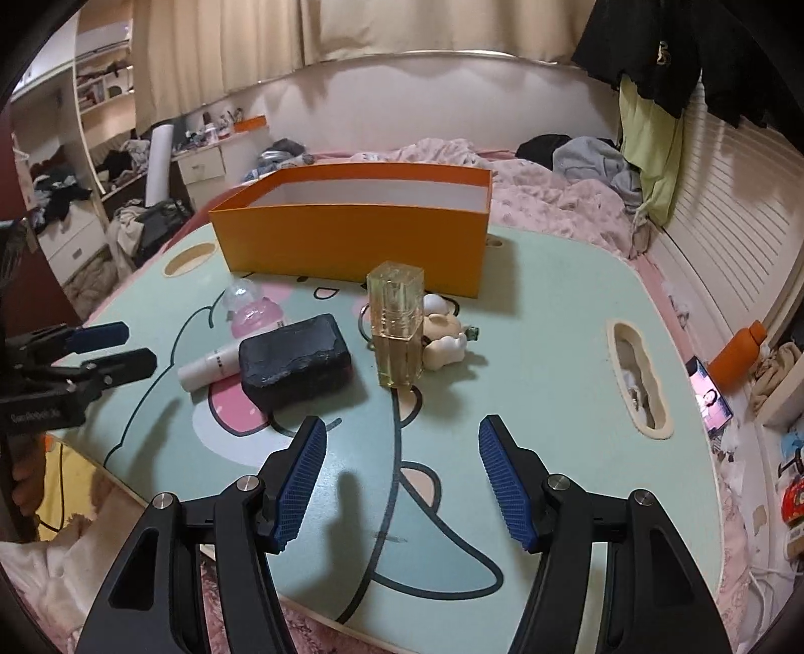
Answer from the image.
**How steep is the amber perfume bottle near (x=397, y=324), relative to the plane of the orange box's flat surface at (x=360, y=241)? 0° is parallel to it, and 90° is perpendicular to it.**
7 degrees.

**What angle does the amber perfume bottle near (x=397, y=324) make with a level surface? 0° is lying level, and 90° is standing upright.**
86 degrees.

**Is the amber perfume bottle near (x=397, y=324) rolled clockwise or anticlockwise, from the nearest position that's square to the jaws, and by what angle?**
2 degrees anticlockwise.

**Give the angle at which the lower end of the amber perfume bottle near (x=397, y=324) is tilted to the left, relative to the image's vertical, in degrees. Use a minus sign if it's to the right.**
-2

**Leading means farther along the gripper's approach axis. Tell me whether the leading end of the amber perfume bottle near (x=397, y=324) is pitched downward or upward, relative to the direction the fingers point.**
Downward.

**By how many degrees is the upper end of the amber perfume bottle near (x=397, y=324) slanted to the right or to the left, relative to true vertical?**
0 degrees.

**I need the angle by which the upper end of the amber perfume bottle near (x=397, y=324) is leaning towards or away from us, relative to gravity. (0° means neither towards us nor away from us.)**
4 degrees away from us.

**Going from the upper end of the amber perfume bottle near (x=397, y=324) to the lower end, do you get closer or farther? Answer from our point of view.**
Farther.

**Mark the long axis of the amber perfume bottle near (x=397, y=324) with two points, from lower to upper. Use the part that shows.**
(x=400, y=388) and (x=395, y=261)

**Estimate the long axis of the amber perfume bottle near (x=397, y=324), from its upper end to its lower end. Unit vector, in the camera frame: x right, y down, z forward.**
[0.02, 0.79, 0.62]

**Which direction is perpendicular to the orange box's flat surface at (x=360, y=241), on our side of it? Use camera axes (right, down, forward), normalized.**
[-0.26, 0.70, -0.67]

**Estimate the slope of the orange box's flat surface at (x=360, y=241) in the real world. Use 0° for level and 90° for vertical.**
87 degrees.

